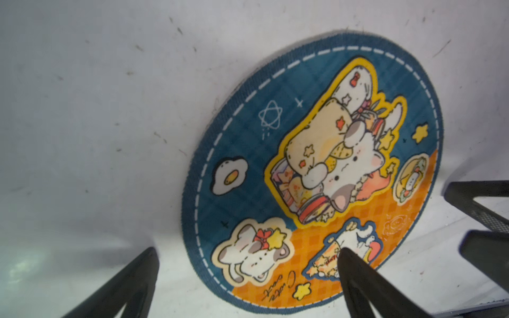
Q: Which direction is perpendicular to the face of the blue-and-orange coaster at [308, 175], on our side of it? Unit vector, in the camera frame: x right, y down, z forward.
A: (0.27, 0.32, -0.91)
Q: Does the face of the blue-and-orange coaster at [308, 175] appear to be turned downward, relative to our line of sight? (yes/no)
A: Yes.
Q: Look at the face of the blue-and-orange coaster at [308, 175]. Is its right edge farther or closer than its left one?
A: Farther.
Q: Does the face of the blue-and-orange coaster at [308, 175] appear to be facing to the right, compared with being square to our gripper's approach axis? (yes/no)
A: Yes.
